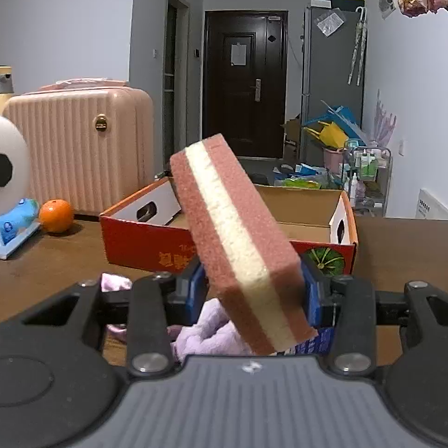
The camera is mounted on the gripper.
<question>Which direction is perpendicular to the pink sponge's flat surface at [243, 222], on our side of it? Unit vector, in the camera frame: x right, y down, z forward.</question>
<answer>[-0.21, -0.69, -0.69]</answer>
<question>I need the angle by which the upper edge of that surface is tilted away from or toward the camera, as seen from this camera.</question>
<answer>Away by 45°.</answer>
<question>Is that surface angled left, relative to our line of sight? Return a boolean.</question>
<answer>True</answer>
